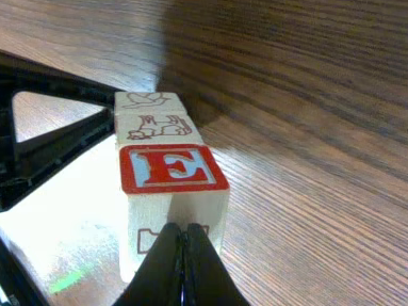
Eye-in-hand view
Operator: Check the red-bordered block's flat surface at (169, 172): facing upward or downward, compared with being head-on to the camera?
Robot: Up.
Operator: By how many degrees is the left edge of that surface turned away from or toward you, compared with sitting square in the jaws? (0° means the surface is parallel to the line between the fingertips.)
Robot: Toward by 3 degrees.
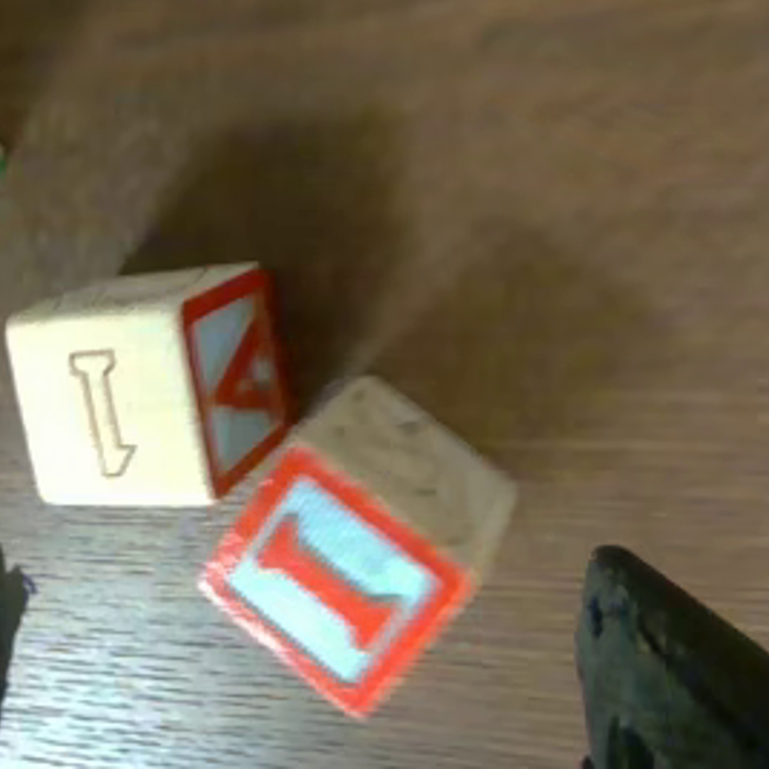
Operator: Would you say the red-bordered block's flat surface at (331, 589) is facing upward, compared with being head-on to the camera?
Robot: No.
